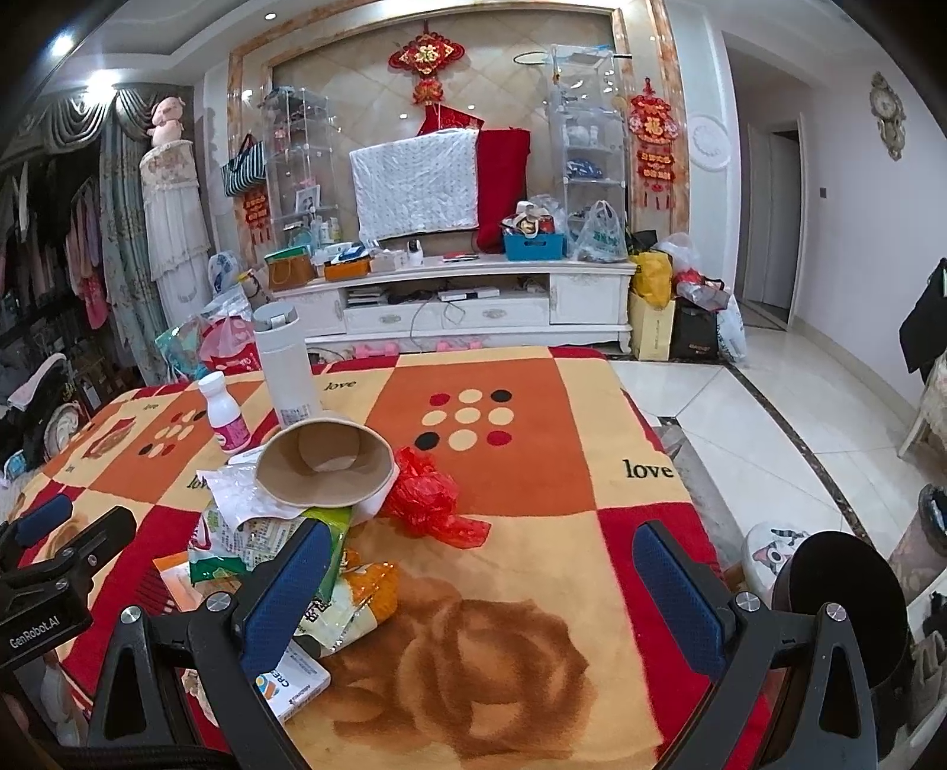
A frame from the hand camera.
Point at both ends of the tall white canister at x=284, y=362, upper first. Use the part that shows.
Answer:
x=270, y=303 and x=301, y=421
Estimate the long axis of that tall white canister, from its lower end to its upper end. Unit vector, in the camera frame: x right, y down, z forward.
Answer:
x=-0.04, y=-0.88, z=-0.47
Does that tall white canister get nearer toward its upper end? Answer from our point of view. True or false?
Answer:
True
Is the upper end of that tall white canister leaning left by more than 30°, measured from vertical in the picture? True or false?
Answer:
False
